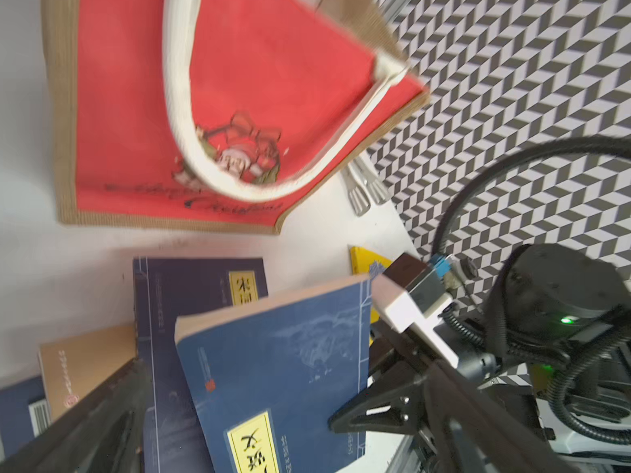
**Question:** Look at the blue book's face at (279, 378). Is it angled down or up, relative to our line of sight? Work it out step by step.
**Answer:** Normal (right, down, forward): [0.49, 0.26, -0.83]
Result: down

